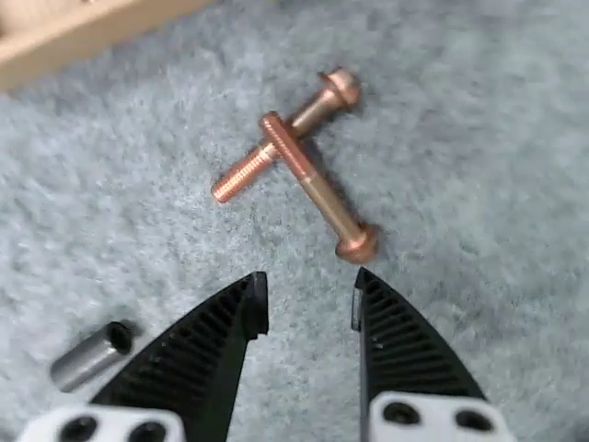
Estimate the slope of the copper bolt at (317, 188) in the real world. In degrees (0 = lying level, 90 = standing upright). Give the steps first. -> Ends: upper (264, 115); lower (369, 261)
Axis, lower to upper (right, down, forward): x=-0.58, y=-0.77, z=-0.25
Up: x=0.04, y=0.24, z=-0.97
Result: 2 deg.
